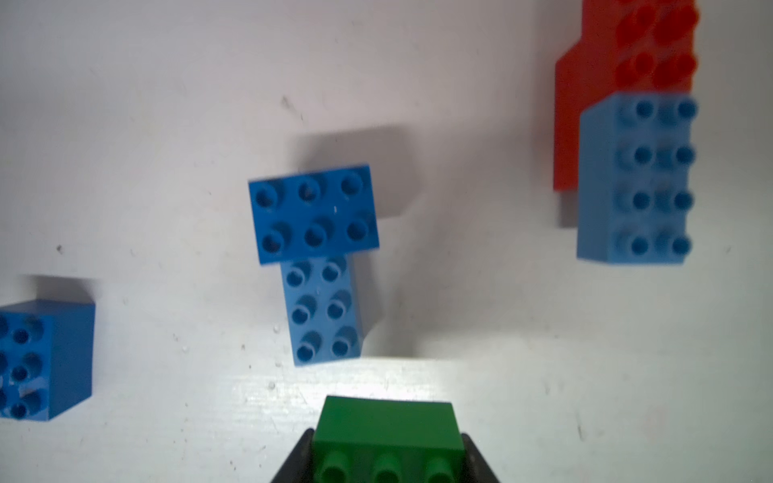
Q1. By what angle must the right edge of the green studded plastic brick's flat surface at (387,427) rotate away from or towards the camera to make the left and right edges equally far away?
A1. turn it 5 deg towards the camera

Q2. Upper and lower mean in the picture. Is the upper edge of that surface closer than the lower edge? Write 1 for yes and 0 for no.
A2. 0

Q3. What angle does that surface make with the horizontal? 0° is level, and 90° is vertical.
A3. 84 deg

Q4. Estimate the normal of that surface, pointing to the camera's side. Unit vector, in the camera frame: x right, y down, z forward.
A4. [0.05, -0.99, -0.14]

